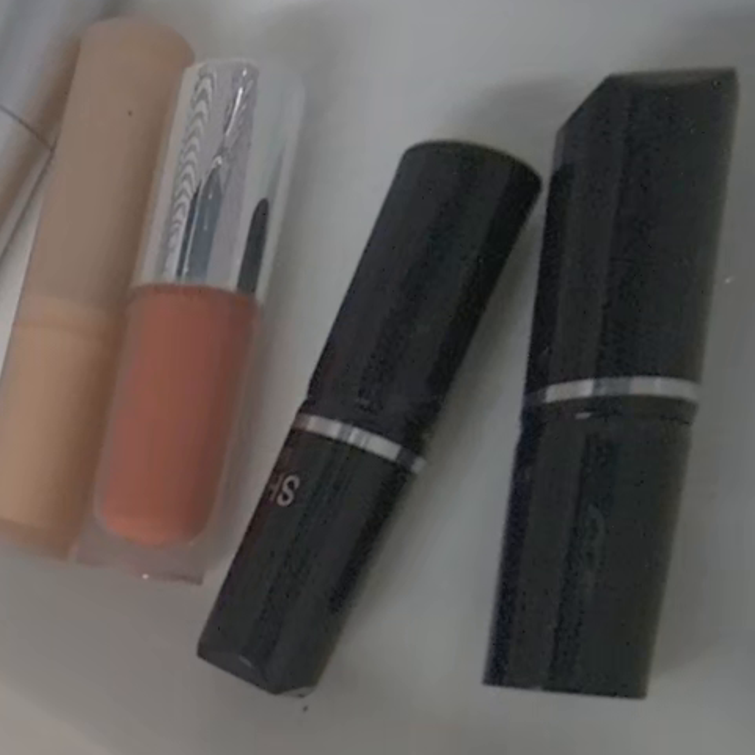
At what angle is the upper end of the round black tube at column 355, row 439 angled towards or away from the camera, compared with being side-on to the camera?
away from the camera by 7 degrees
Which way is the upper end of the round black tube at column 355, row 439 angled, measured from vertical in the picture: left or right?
right
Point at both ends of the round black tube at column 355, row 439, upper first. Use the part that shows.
column 482, row 145 and column 249, row 685
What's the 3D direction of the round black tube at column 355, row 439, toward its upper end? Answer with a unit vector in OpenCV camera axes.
(0.34, -0.93, 0.16)
